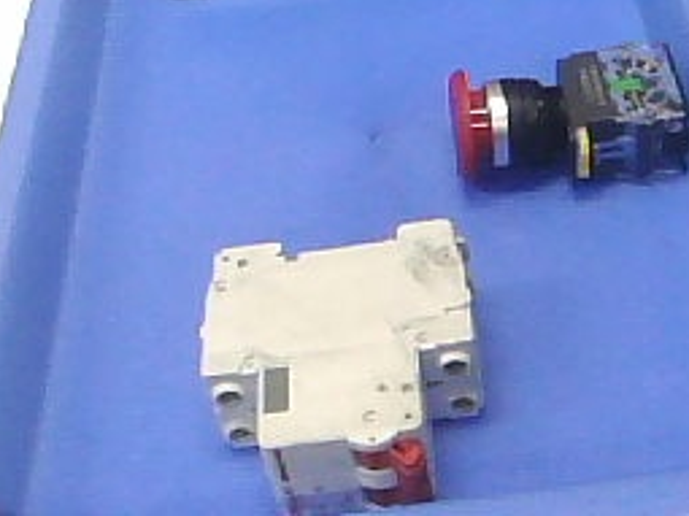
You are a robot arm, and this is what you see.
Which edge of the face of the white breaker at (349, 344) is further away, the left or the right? left
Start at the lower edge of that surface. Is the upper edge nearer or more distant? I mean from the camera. more distant
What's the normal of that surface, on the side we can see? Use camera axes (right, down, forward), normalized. (-0.15, -0.61, -0.78)
